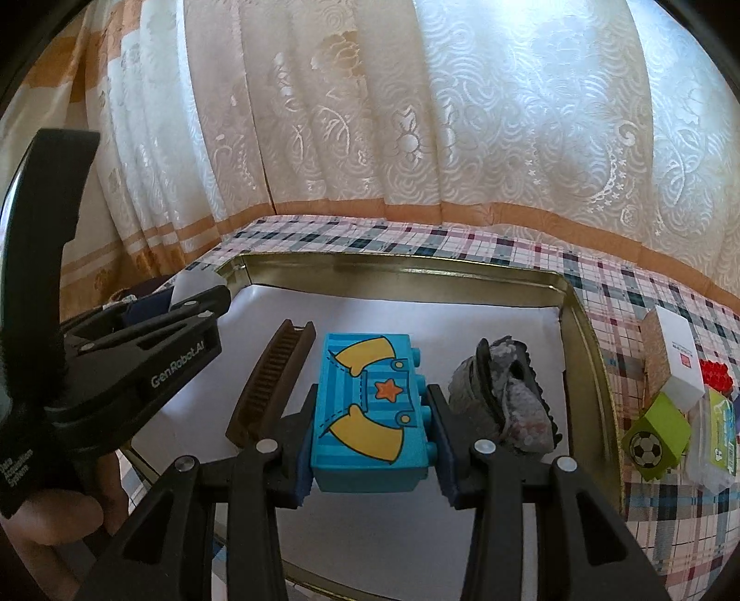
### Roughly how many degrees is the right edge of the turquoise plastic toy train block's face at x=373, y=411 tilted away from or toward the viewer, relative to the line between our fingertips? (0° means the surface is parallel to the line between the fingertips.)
0 degrees.

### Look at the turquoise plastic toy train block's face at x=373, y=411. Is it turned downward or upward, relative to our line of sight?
Upward.

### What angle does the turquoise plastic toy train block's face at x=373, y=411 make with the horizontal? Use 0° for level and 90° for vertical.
6 degrees.

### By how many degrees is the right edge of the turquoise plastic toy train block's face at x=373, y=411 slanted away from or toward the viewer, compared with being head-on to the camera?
0 degrees.

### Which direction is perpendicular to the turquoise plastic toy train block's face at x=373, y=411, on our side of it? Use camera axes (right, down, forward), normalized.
(0.00, -0.79, -0.61)

